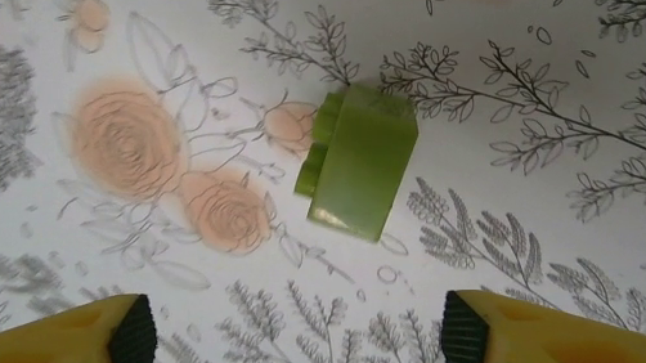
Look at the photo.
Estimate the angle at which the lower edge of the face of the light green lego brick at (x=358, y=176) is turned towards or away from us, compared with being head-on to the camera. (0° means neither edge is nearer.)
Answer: 21° away
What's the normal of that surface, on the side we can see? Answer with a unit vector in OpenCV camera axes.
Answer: [-0.12, 0.36, -0.93]
